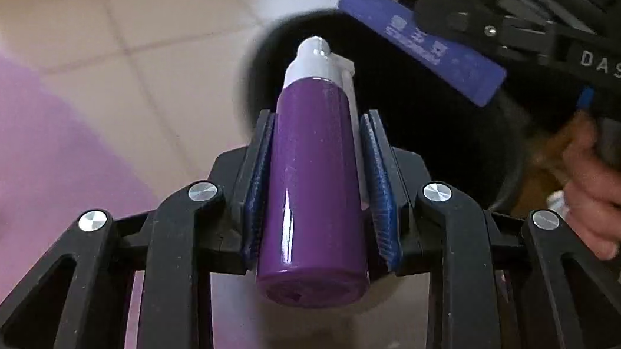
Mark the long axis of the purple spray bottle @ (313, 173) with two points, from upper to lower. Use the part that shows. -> (318, 36) and (308, 308)
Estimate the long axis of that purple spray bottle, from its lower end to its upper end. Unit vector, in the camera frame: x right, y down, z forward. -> [0.03, -0.80, 0.60]
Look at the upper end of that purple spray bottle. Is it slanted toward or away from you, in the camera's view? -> Away from me.
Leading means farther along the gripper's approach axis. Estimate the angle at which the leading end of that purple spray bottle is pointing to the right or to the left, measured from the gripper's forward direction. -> To the right by 2 degrees.
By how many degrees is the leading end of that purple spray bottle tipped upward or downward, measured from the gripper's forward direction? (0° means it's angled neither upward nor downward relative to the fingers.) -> Upward by 16 degrees.
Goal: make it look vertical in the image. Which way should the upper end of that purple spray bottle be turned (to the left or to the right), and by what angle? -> Turn it to the left by 2 degrees.
